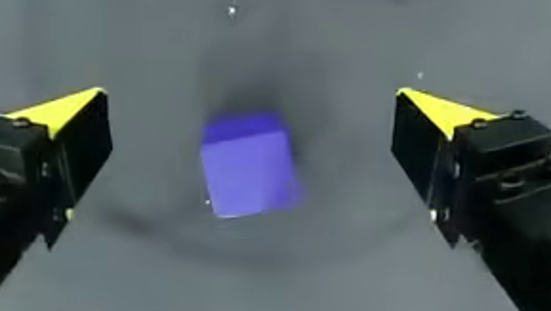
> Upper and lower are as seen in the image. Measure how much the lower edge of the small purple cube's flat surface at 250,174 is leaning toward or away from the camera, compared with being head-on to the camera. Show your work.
Normal (right, down, forward): (0.13, 0.33, -0.94)
Result: Away from the camera by 22 degrees
